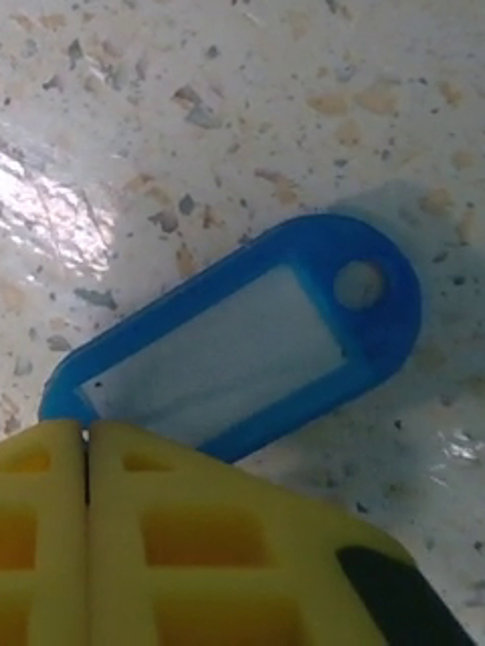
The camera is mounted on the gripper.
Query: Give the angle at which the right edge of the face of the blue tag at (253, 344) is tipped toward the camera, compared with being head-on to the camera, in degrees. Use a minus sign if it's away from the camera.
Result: -3
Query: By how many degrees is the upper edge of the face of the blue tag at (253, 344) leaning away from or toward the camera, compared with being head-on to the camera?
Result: toward by 19 deg
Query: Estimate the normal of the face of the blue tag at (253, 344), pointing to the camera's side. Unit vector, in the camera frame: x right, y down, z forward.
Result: x=0.03, y=0.29, z=-0.96
